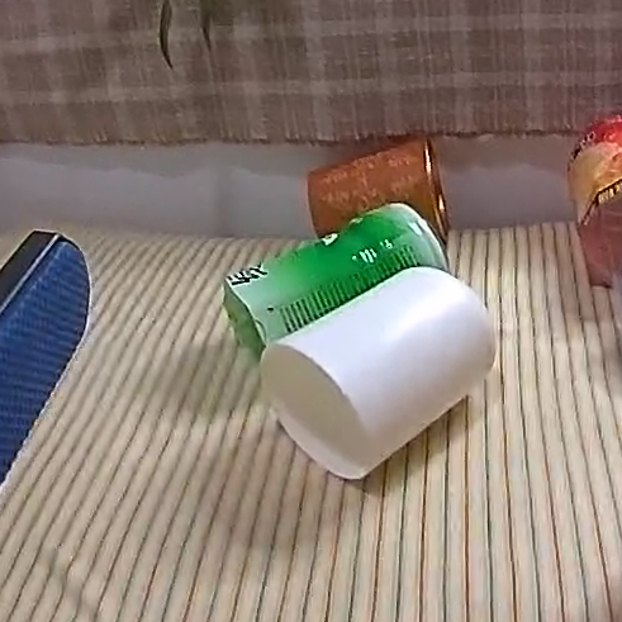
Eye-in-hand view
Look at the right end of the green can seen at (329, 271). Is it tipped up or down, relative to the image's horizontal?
Up
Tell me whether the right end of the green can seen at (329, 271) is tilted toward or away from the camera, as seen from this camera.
Away
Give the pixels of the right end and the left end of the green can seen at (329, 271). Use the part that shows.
(429, 217) and (227, 322)
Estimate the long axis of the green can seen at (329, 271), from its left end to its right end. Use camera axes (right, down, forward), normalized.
(0.85, -0.46, 0.27)
